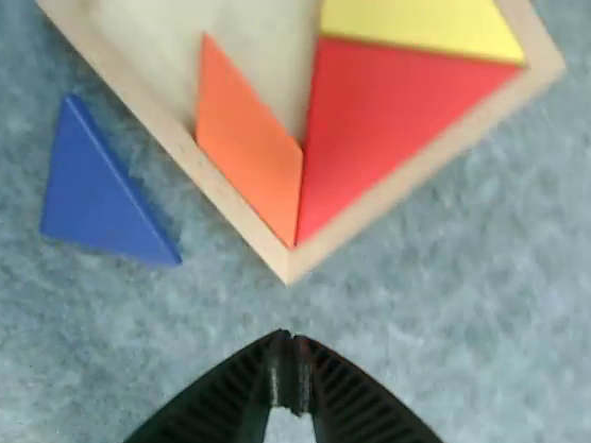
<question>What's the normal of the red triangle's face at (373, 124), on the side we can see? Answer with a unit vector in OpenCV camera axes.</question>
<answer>x=0.05, y=0.21, z=-0.98</answer>
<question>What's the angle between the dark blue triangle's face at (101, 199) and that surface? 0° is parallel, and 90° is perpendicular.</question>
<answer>3°</answer>
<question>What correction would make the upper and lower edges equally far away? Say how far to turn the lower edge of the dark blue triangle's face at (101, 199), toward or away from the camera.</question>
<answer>turn it toward the camera by 8°</answer>
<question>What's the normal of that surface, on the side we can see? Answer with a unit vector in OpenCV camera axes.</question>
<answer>x=0.03, y=0.16, z=-0.99</answer>
